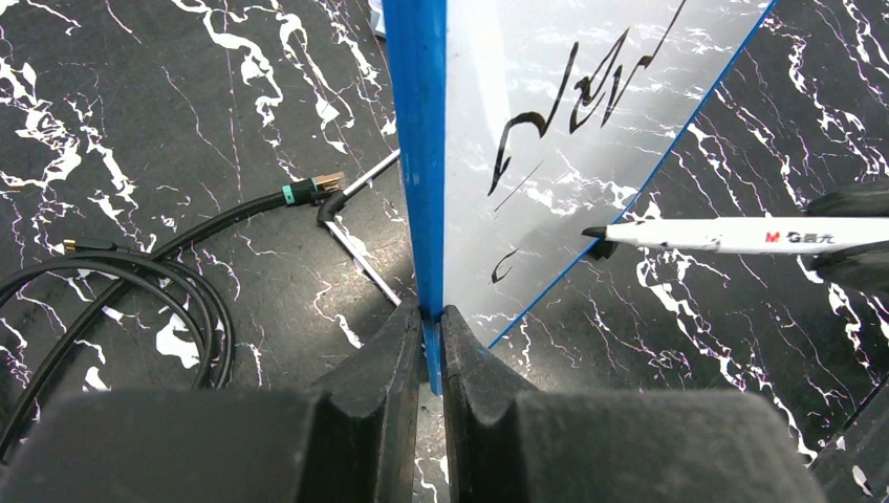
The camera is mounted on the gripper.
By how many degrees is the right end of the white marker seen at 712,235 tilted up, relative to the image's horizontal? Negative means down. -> -1
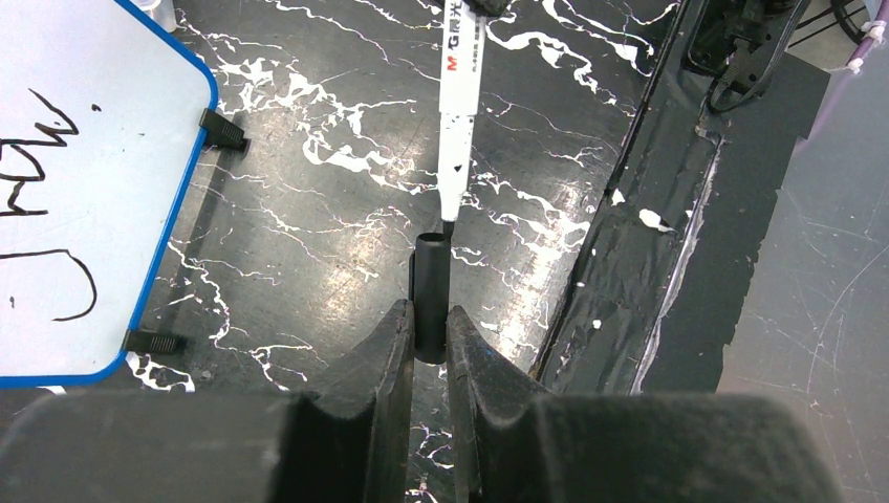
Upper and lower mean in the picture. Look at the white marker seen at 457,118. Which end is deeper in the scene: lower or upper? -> Lower
